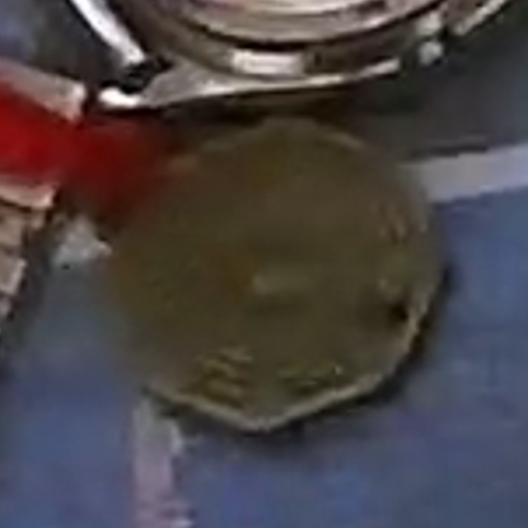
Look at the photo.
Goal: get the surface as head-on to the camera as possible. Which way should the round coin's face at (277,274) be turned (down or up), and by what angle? Turn it down by 32 deg
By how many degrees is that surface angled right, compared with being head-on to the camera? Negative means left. -18
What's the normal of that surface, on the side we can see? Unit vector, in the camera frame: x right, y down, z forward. x=-0.26, y=-0.51, z=-0.82
